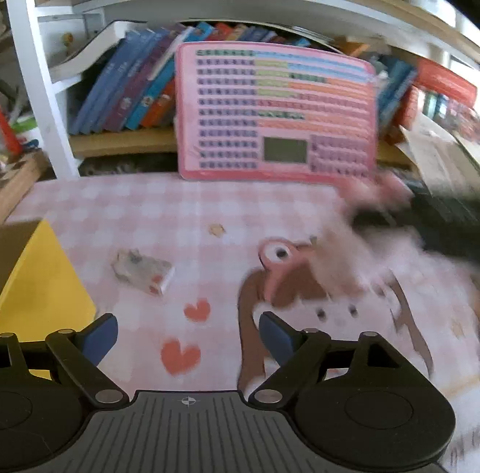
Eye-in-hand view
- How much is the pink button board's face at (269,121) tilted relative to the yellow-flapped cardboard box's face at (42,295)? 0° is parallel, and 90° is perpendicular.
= 89°
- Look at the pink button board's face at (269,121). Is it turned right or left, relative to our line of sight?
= right
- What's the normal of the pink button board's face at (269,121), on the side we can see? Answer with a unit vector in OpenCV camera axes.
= (0.07, 0.34, -0.94)
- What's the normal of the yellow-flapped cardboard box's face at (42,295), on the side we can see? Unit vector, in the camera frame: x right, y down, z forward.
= (1.00, 0.00, 0.09)
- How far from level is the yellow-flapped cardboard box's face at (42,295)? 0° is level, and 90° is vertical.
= 90°
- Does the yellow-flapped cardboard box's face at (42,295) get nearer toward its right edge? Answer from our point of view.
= nope
